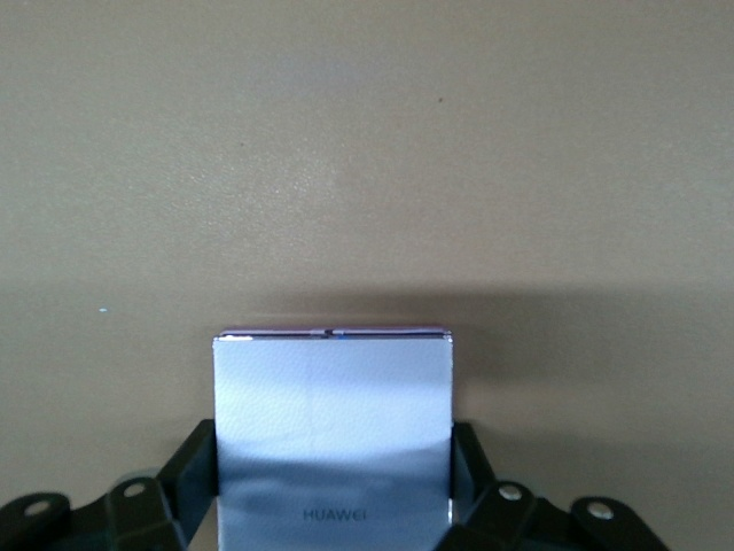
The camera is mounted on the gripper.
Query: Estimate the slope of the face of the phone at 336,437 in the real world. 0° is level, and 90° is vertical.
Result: 2°.
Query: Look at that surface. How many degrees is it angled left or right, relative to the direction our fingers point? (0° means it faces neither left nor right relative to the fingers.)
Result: Left by 1°.
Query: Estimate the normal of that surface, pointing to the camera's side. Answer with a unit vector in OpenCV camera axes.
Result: x=-0.01, y=0.03, z=-1.00
